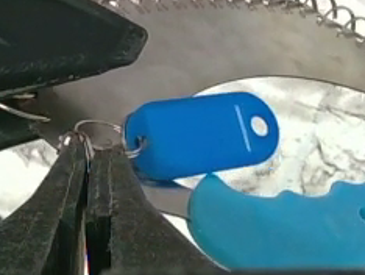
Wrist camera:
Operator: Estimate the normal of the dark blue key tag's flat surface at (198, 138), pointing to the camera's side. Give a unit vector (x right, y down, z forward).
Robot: [0.23, -0.24, -0.94]
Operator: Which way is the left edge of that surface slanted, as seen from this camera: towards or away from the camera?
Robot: towards the camera
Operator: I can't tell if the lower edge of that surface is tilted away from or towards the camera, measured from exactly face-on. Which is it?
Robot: towards the camera
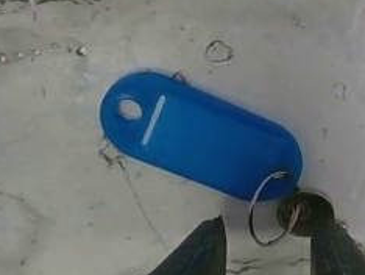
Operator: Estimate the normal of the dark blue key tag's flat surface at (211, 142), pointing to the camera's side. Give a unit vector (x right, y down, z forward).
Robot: [-0.12, 0.44, -0.89]
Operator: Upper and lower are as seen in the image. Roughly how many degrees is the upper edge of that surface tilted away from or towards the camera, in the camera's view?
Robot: 27° towards the camera
